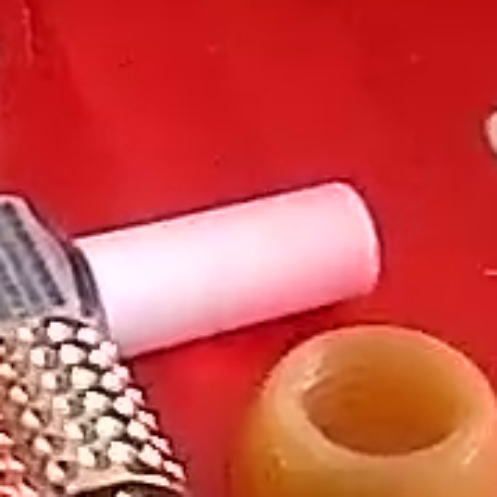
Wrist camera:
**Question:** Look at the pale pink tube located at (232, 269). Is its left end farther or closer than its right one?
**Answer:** Closer.

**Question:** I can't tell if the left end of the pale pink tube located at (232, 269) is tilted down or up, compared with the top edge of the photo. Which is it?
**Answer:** Down.

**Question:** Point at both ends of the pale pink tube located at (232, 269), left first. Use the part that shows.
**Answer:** (87, 305) and (375, 233)

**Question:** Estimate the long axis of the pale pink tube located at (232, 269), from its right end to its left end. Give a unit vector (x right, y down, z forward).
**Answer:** x=-0.89, y=0.22, z=-0.40

